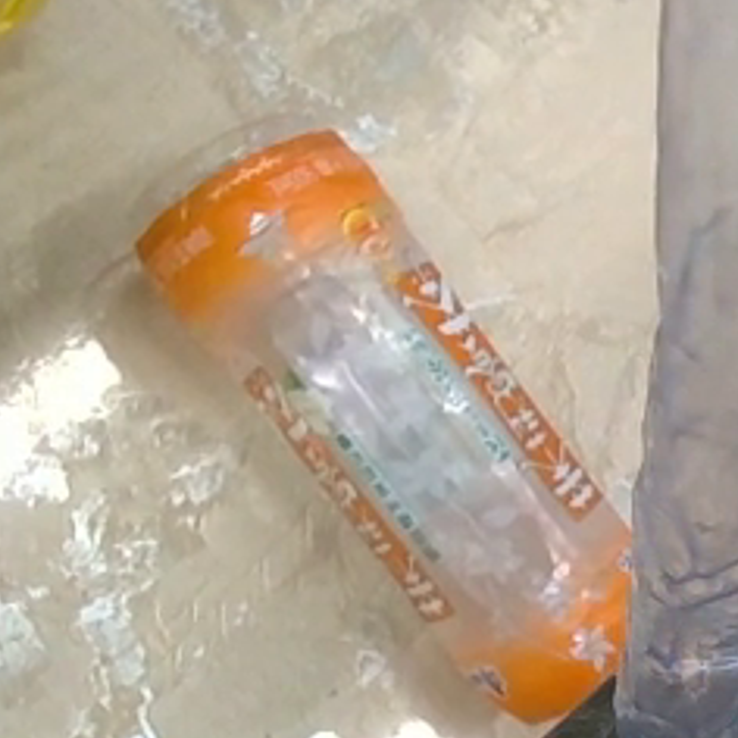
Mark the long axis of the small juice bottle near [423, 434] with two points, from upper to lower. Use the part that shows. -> [224, 153] and [602, 687]
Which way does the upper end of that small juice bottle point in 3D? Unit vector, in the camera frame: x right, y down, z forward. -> (-0.55, -0.83, 0.05)
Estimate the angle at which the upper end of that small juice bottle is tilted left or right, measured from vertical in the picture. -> 35° left
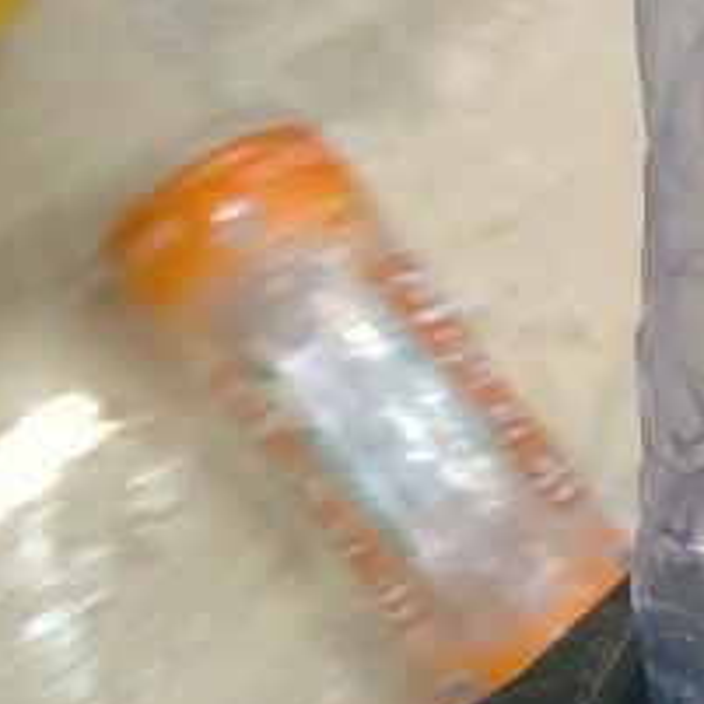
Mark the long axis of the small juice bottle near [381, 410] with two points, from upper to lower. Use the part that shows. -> [180, 168] and [567, 633]
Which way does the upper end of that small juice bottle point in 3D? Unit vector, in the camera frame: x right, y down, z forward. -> (-0.61, -0.79, 0.11)
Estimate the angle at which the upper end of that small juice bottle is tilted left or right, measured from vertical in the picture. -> 40° left
